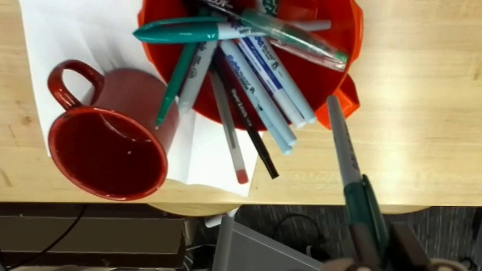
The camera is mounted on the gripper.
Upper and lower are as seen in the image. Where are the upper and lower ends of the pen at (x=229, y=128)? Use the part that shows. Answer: (x=214, y=70) and (x=243, y=183)
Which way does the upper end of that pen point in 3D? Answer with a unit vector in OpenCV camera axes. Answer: x=-0.24, y=-0.94, z=0.23
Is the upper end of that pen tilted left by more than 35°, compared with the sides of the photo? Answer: No.
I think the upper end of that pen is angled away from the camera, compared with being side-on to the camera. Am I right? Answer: Yes.
